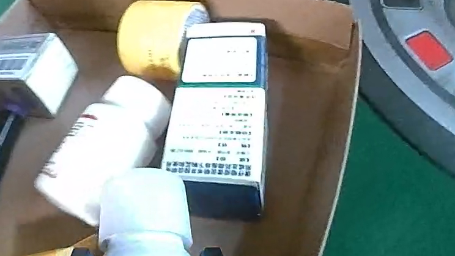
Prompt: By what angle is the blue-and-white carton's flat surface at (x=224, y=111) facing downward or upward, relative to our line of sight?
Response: Up by 32°

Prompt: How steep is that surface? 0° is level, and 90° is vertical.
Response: 3°

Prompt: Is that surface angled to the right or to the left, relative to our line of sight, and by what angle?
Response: Left by 5°

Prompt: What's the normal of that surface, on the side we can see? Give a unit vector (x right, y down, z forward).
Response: x=-0.07, y=-0.49, z=-0.87

